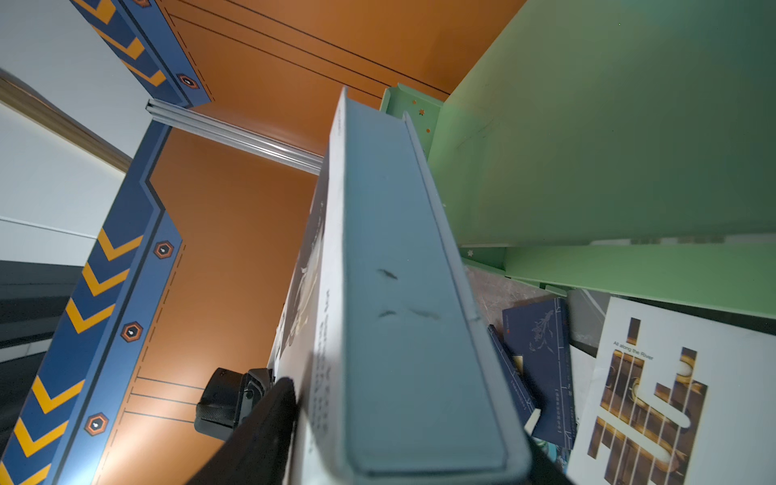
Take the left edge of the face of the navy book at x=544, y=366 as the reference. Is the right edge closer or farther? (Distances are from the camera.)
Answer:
Closer
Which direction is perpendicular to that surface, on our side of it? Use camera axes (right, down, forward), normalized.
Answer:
(-0.95, -0.24, -0.20)
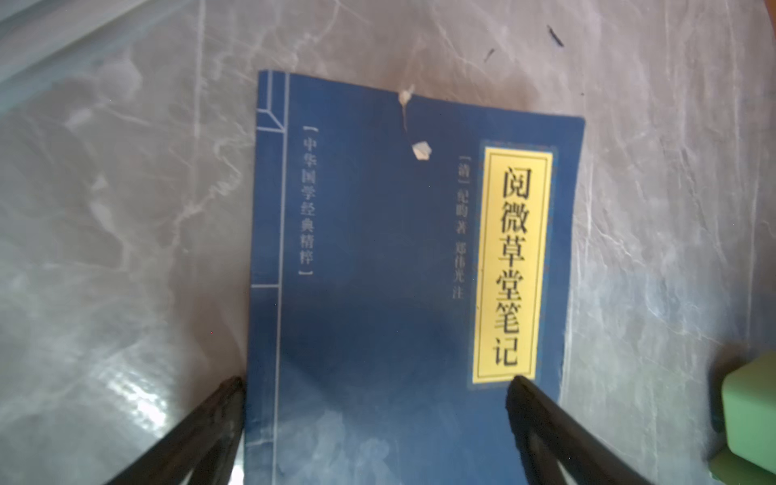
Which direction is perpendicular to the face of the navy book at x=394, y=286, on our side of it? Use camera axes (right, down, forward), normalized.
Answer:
(0.28, 0.05, -0.96)
